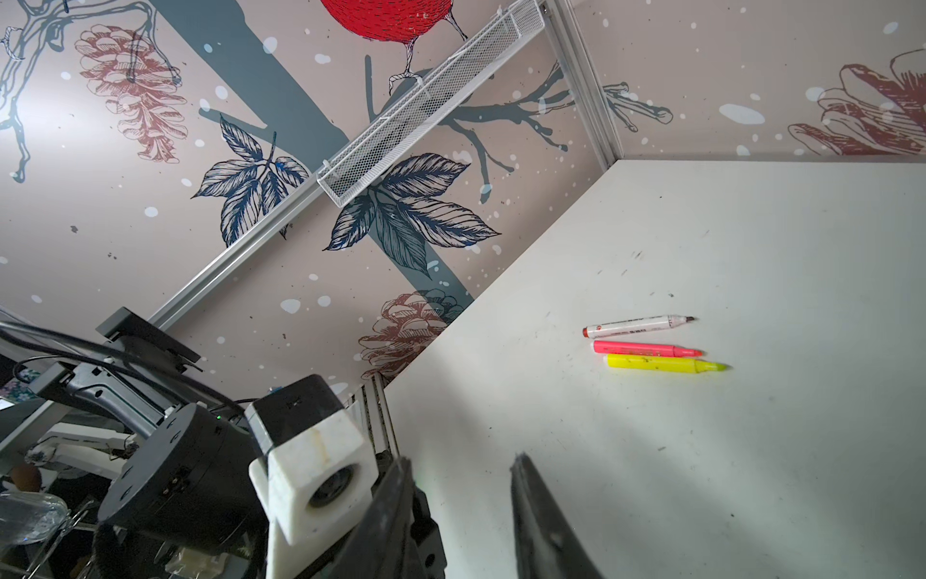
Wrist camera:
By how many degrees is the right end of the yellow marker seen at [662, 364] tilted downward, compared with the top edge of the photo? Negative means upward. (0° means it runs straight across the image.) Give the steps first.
Ends: right [726, 368]; left [606, 360]
Result: 4
